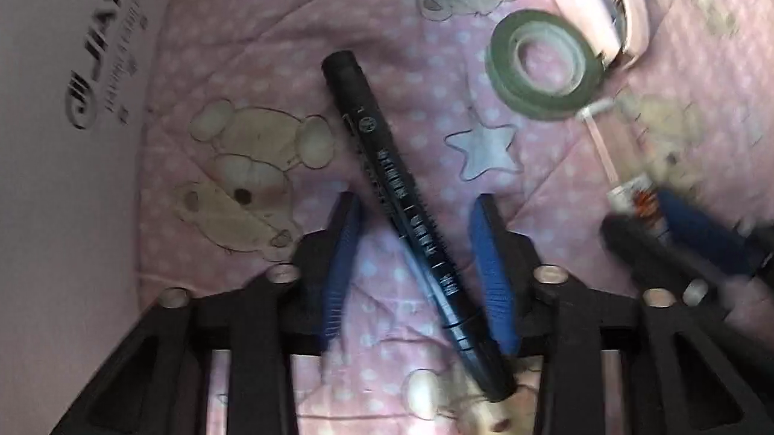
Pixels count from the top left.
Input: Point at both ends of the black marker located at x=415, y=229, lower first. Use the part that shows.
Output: x=506, y=398 and x=333, y=53
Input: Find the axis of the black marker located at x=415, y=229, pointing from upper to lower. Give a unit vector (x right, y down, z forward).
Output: (0.43, 0.90, -0.06)
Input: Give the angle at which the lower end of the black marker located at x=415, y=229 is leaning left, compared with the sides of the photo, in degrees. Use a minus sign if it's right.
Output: -27
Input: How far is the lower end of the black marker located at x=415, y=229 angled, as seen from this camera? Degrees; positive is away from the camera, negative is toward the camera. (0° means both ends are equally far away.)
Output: 0
